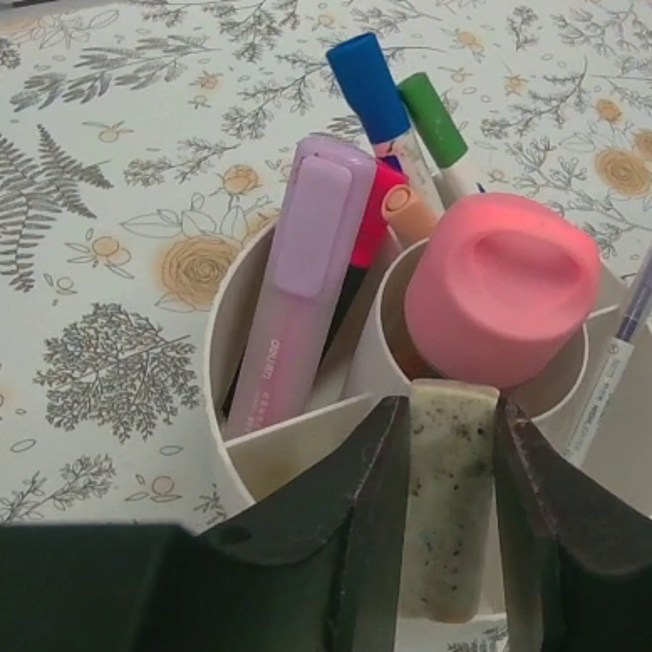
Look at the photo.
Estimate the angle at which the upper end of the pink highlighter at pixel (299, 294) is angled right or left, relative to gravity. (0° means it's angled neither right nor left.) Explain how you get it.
Ends: upper (344, 144); lower (255, 444)
Axis, lower to upper (right, down, forward): x=0.27, y=-0.85, z=-0.46
Up: x=0.12, y=-0.50, z=-0.86
Result: 8 degrees right.
